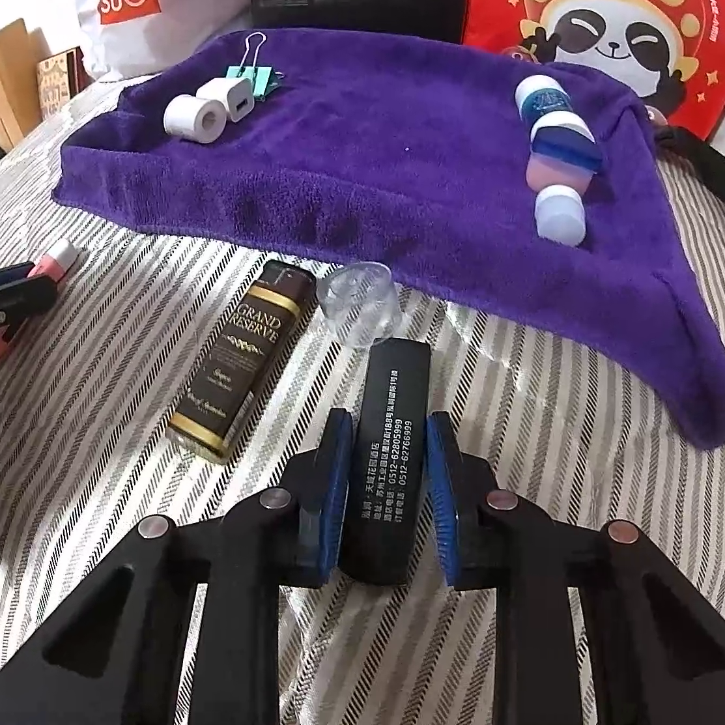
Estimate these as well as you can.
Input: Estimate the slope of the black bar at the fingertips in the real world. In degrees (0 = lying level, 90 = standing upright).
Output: 2°
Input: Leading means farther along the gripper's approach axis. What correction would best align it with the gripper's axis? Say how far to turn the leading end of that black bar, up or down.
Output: Turn it down by 43°
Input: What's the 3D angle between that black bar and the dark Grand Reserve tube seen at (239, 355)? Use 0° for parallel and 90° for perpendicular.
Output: 13°
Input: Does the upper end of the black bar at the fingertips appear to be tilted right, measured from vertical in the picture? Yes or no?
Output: Yes
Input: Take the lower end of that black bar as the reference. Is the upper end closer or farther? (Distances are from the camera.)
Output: Farther
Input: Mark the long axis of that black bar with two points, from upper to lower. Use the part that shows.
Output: (405, 339) and (370, 585)
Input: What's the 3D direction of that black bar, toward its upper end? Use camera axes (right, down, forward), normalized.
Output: [0.17, -0.89, 0.43]
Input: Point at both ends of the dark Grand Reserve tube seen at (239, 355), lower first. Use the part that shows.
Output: (187, 448) and (297, 264)
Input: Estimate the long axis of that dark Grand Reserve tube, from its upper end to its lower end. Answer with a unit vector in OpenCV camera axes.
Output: [-0.38, 0.83, -0.42]
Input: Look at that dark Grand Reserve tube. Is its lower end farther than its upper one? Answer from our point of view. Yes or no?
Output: No
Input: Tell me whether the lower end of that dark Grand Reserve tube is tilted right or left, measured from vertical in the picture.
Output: Left
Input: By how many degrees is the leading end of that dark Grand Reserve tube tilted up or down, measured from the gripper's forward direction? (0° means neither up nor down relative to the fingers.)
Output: Up by 41°
